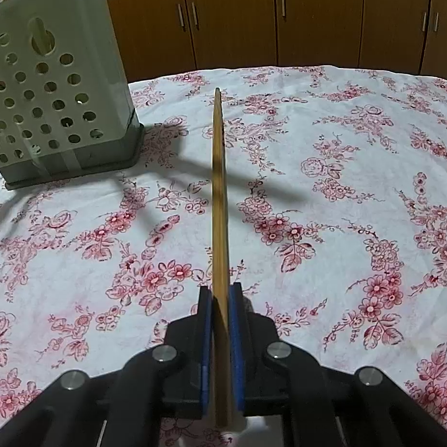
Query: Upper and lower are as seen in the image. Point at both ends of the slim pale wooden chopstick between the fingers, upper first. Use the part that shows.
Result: (217, 88) and (223, 427)
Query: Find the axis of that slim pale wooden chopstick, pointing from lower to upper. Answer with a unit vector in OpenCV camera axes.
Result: (-0.02, -0.77, 0.63)
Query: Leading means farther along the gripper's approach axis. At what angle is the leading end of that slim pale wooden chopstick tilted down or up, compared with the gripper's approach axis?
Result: 36 degrees up
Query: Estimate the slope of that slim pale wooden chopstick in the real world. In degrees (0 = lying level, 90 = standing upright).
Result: 1 degree
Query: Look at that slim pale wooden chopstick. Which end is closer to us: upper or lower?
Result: Lower
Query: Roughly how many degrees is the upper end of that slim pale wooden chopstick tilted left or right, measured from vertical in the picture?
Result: 1 degree left
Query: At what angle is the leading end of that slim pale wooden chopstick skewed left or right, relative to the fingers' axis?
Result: 1 degree left
